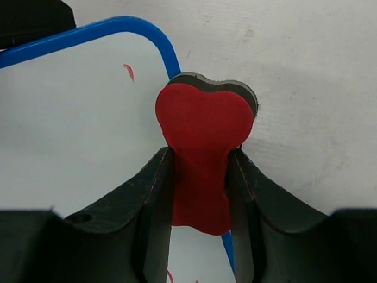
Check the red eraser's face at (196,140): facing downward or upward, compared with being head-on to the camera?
down
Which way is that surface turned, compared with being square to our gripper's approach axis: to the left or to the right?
left
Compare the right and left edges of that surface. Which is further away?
left
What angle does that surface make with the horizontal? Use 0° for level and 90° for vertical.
24 degrees
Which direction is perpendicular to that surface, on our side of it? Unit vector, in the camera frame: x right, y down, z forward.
(-0.21, 0.35, -0.91)
